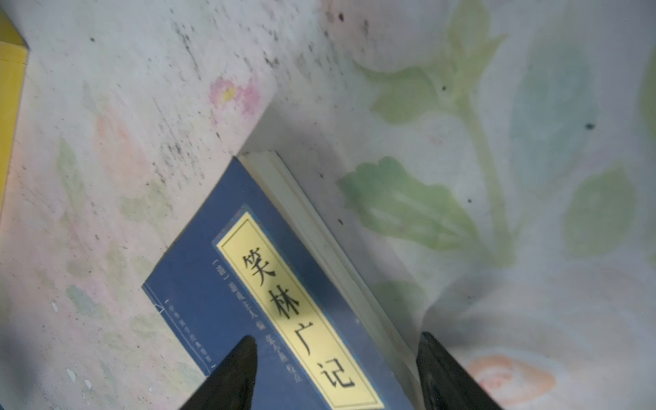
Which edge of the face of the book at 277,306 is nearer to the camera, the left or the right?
the right edge
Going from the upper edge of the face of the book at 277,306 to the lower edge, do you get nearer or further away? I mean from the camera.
further away
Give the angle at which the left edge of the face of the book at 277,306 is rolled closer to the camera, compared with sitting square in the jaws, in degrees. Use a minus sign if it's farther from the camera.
-22
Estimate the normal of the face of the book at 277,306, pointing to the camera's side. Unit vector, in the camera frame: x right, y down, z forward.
[-0.39, 0.23, -0.89]
